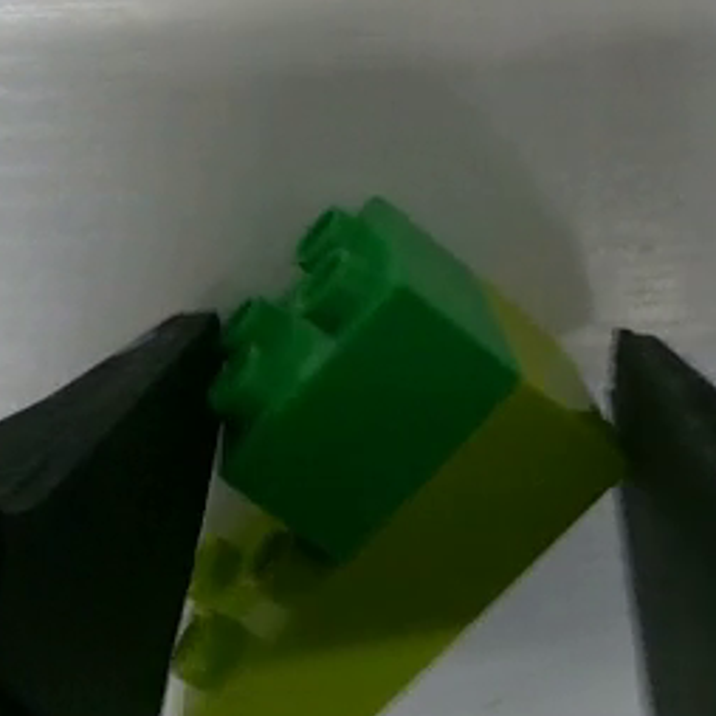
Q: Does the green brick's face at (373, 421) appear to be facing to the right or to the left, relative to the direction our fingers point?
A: right
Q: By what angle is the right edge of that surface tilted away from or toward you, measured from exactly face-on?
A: away by 6 deg
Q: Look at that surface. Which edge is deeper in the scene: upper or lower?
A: lower
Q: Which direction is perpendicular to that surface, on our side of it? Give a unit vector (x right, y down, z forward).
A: (0.07, 0.48, -0.88)
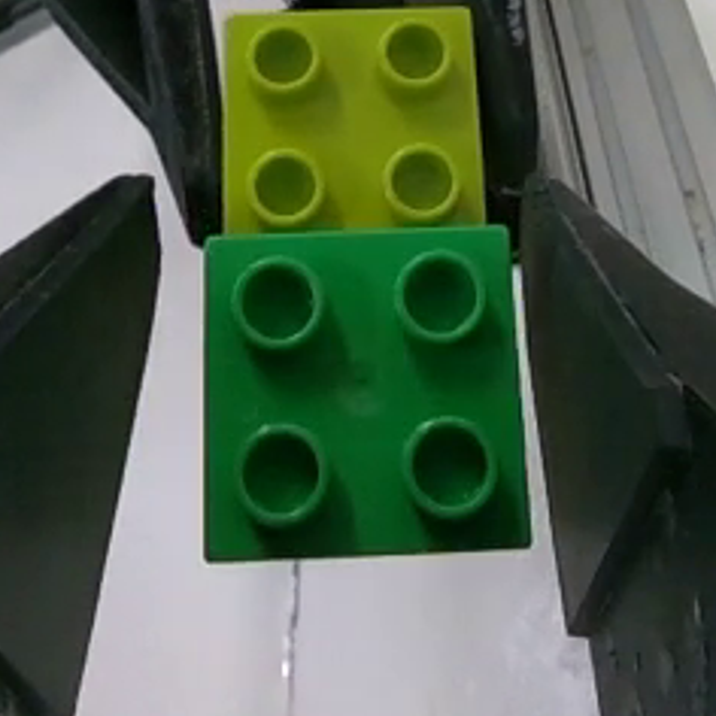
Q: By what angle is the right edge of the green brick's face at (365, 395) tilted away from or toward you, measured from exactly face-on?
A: away by 1 deg
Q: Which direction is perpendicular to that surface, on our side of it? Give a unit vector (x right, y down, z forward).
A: (0.00, -0.13, -0.99)
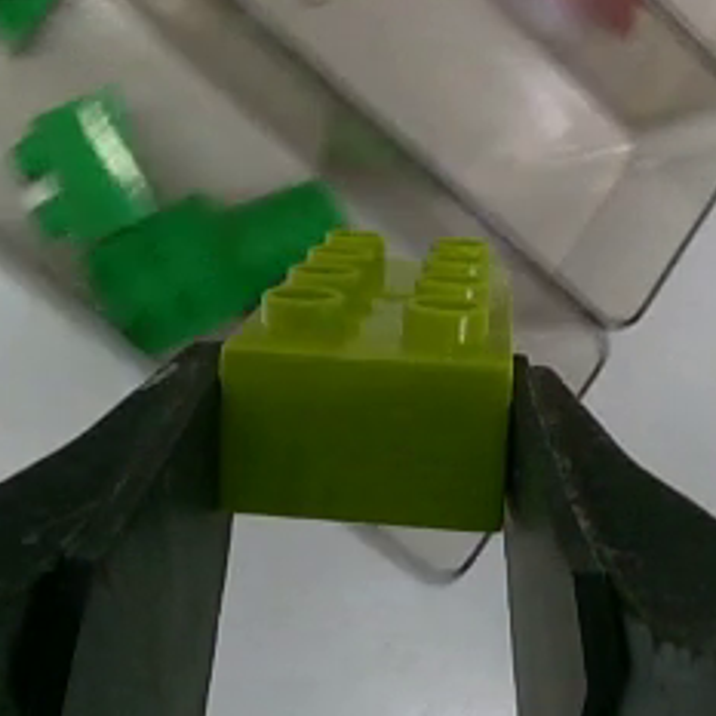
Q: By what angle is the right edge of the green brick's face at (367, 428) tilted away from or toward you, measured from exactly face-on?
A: toward by 6 deg
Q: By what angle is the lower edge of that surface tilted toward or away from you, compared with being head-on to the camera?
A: away by 19 deg
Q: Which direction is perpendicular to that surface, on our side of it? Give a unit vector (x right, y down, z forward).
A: (-0.11, 0.26, -0.96)
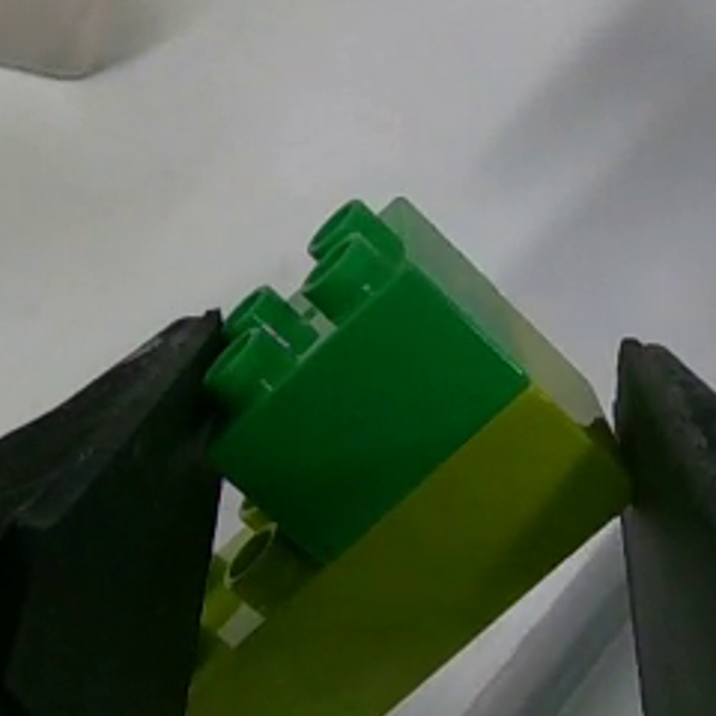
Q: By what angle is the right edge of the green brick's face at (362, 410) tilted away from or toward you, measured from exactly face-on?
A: toward by 1 deg
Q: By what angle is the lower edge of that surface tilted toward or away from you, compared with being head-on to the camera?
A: away by 21 deg
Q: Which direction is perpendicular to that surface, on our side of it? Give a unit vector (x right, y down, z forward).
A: (-0.02, 0.32, -0.95)
